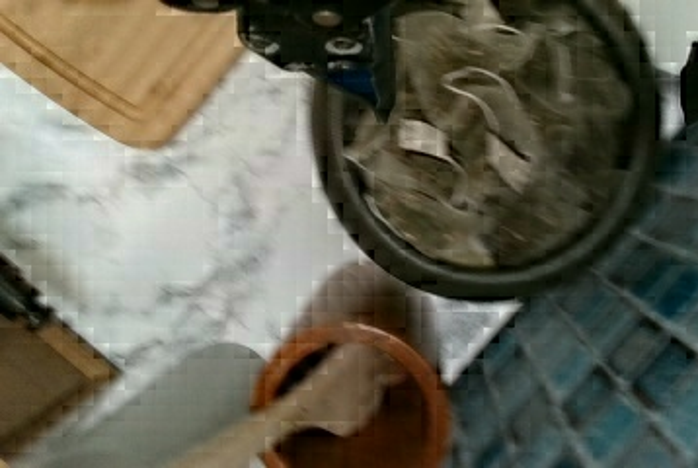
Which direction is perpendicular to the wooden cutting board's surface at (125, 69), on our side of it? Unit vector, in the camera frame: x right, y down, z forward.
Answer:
x=-0.12, y=0.15, z=-0.98
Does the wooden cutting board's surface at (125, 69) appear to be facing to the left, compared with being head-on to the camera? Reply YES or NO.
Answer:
YES
